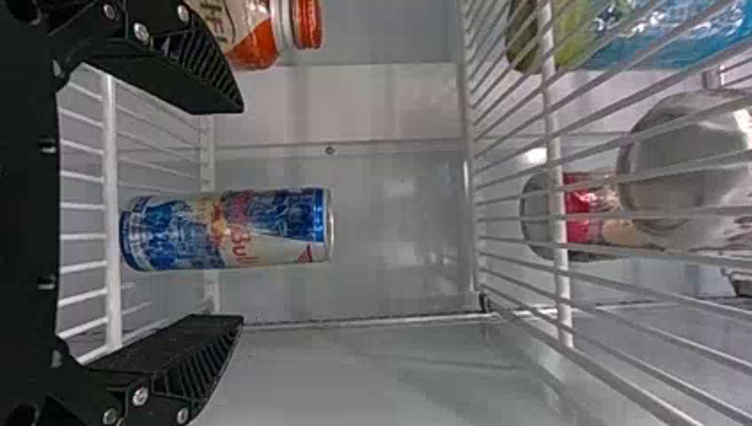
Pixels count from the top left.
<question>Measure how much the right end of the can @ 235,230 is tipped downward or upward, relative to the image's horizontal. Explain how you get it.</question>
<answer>Ends: right 333,226; left 119,235
Result: Up by 2 degrees.</answer>
